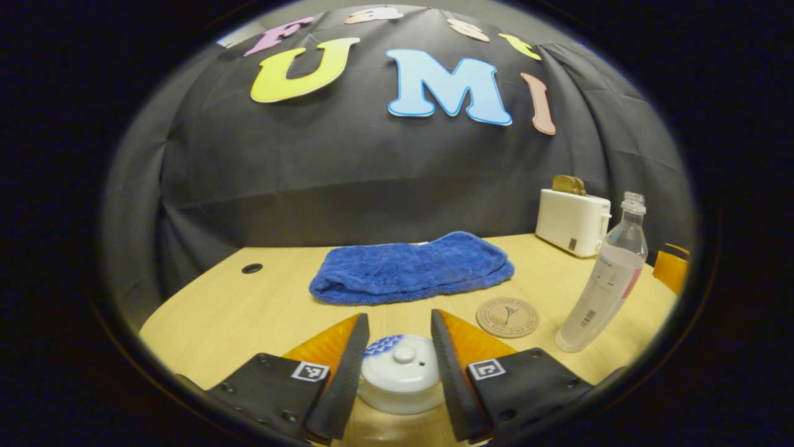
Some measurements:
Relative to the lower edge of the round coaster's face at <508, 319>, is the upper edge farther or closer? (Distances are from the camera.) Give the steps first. Normal (right, down, forward): x=-0.06, y=-0.95, z=-0.29
Result: Farther.
